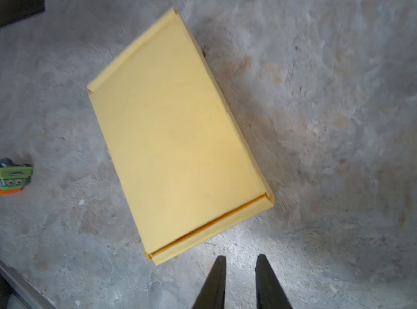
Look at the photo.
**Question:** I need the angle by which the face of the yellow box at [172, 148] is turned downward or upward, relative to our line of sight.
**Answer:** 8 degrees up

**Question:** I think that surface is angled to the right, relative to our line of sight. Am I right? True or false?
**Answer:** false

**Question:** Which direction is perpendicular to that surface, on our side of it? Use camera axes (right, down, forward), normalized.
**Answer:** x=-0.42, y=-0.10, z=-0.90

